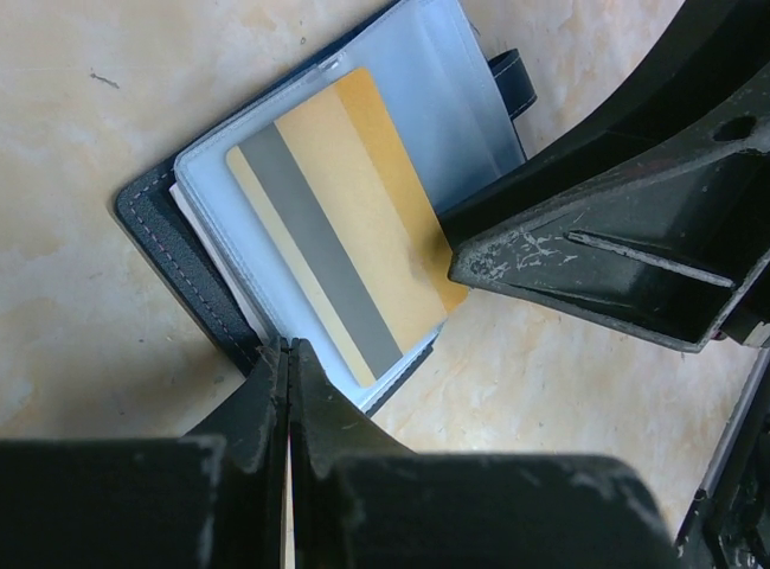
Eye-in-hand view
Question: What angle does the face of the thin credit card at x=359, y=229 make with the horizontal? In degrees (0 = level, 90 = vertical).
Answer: 6°

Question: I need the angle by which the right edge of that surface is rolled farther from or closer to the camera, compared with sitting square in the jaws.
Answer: 28° farther from the camera

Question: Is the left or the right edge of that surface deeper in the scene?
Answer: the right edge

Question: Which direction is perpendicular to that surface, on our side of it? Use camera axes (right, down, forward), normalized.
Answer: (0.63, 0.05, -0.78)

